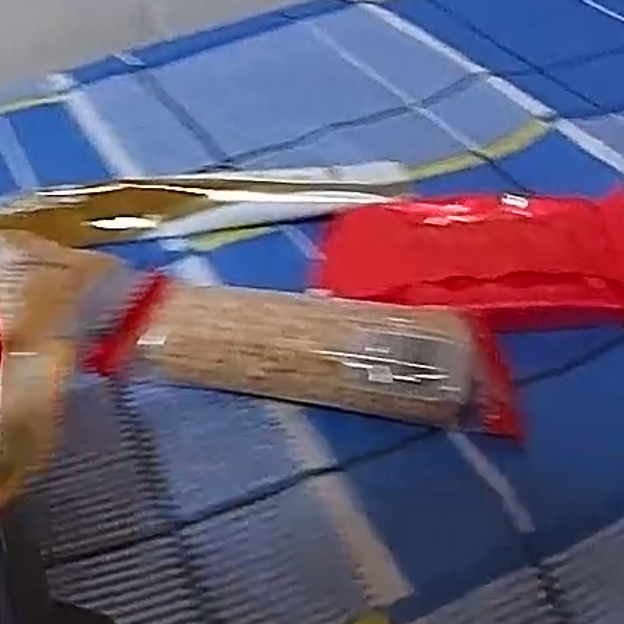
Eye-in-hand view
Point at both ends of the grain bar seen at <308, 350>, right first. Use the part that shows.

<521, 385> and <92, 315>

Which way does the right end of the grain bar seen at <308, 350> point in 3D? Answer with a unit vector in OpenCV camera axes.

(0.98, 0.14, -0.17)

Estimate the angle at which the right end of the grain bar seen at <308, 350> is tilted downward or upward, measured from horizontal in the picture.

9° down

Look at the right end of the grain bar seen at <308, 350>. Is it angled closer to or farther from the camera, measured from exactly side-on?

closer

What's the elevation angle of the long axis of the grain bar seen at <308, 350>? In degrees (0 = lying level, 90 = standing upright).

0°

